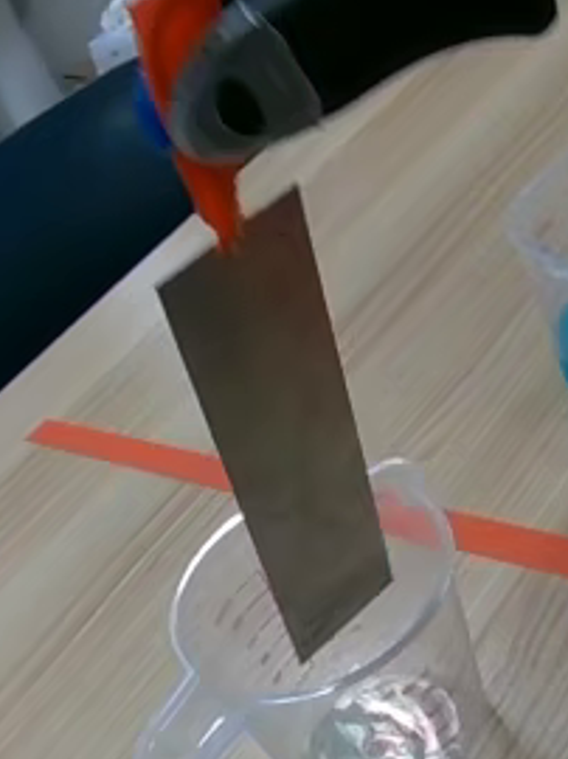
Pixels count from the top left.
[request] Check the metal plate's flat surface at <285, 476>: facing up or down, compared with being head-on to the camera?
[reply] Down
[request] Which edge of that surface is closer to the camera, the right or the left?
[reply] The left edge
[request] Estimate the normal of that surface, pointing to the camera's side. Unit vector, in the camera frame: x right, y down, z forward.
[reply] x=0.66, y=0.38, z=-0.64
